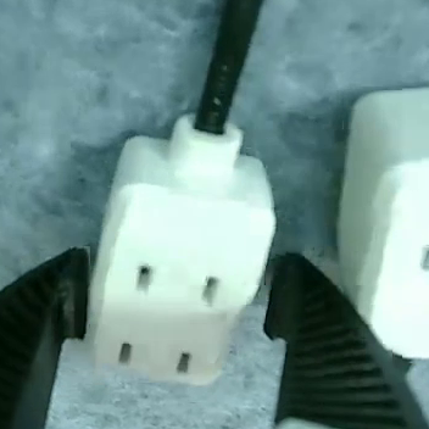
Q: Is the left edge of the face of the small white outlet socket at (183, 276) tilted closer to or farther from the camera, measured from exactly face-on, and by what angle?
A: Closer by 1 degree.
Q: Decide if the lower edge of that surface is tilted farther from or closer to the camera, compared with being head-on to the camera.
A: Farther.
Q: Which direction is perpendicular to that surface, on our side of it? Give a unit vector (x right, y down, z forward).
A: [0.06, 0.57, -0.82]
